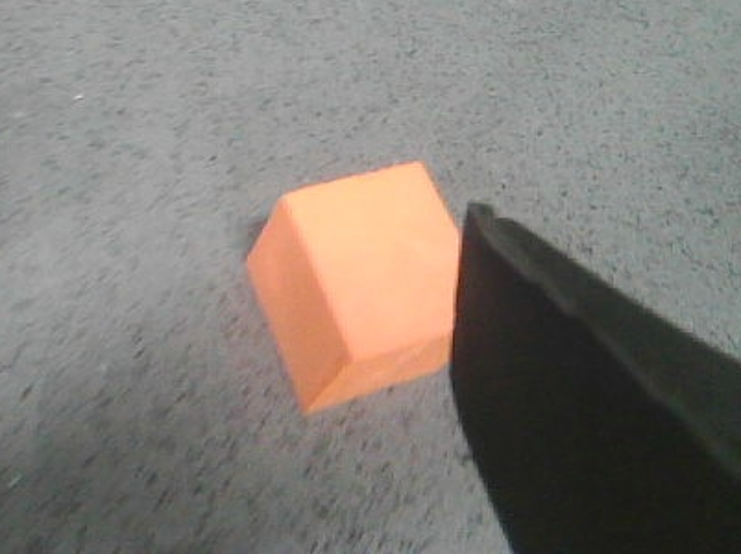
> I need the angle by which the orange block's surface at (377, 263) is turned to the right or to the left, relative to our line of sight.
Right by 21 degrees.
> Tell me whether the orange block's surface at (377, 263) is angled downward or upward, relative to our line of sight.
Up.
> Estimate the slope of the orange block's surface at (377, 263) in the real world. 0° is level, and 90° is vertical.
1 degree.
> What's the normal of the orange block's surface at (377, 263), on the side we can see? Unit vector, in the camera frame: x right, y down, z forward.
[0.32, -0.41, -0.86]
